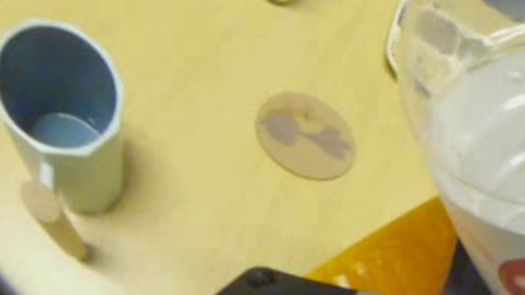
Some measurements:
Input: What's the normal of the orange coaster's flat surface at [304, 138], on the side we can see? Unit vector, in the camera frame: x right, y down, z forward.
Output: (0.28, -0.50, -0.82)
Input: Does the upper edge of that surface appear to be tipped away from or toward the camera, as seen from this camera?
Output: Away from the camera.
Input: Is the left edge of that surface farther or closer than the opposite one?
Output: Closer.
